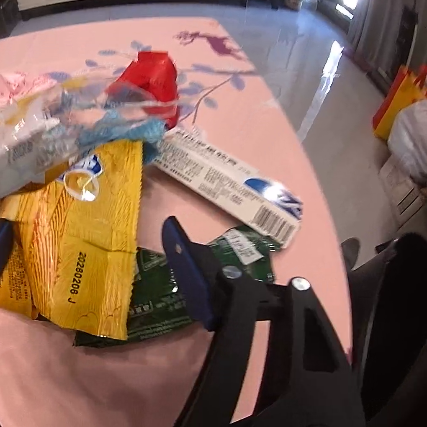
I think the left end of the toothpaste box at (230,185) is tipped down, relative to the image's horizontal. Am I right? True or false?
False
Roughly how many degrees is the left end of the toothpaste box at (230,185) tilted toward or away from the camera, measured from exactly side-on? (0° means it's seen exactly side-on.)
Away by 1°
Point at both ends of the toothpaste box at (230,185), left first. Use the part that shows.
(160,143) and (298,229)
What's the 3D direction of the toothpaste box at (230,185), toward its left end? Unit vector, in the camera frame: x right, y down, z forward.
(-0.84, -0.54, 0.01)
